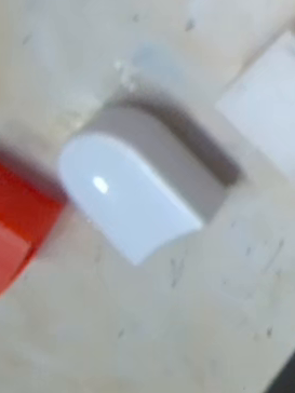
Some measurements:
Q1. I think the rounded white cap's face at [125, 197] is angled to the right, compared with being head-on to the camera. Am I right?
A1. No.

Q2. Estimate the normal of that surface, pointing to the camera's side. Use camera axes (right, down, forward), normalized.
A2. x=-0.53, y=0.58, z=-0.62

